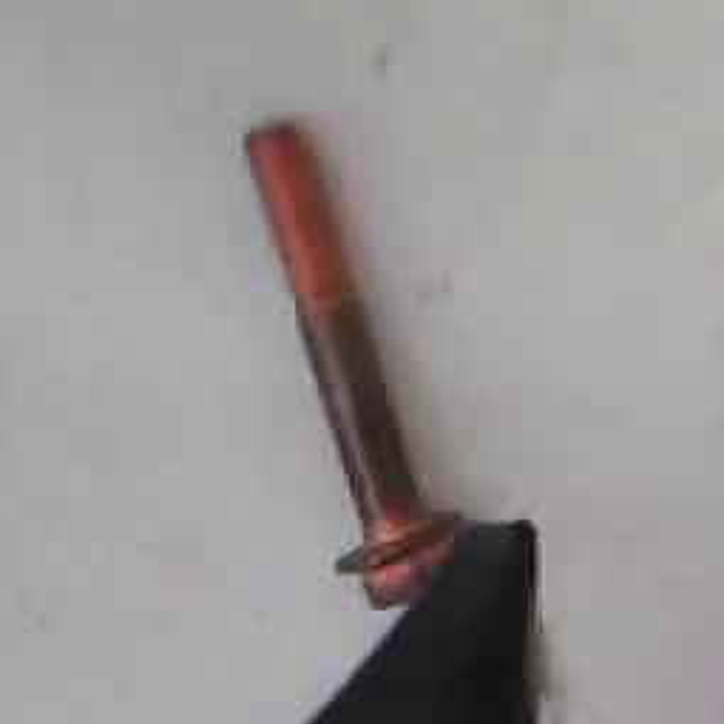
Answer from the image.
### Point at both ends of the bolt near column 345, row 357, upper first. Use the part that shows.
column 272, row 121 and column 418, row 597

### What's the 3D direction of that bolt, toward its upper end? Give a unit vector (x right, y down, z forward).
[-0.30, -0.95, -0.12]

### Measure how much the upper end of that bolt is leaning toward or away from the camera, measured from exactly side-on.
7° toward

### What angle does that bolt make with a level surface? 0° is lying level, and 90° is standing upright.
5°

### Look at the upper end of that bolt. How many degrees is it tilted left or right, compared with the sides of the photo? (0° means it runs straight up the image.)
17° left

